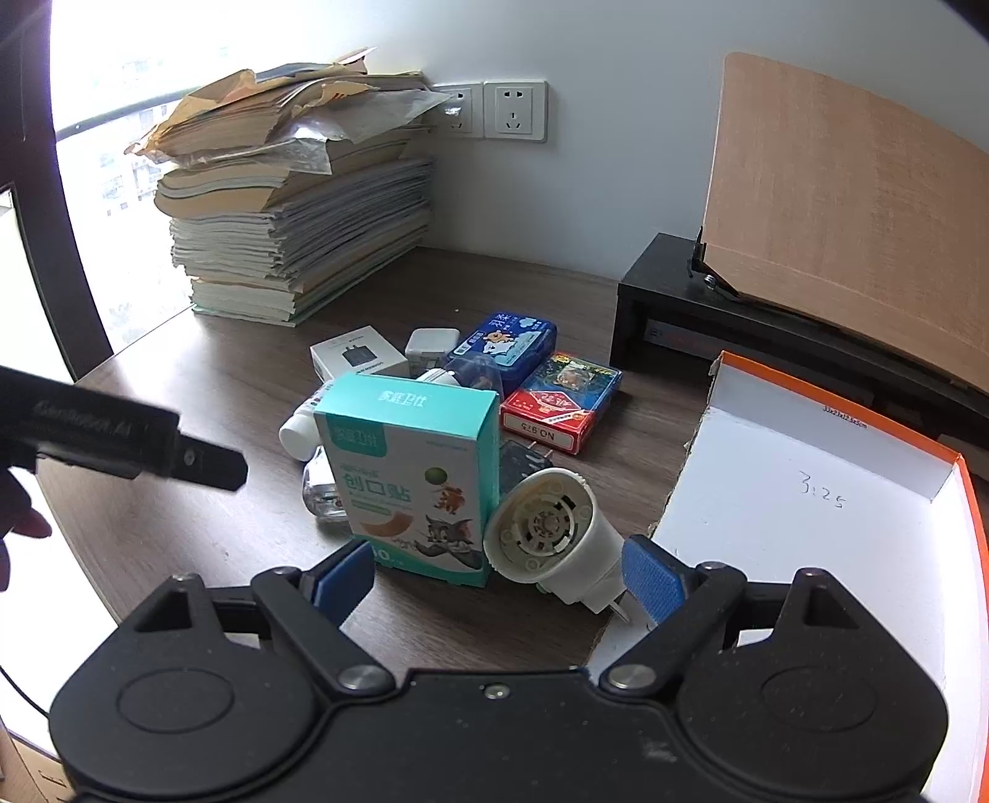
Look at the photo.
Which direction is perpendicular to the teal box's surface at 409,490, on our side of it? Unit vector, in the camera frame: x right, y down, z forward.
x=-0.25, y=0.55, z=-0.80
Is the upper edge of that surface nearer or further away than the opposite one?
Nearer
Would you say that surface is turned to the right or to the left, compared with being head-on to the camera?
Left
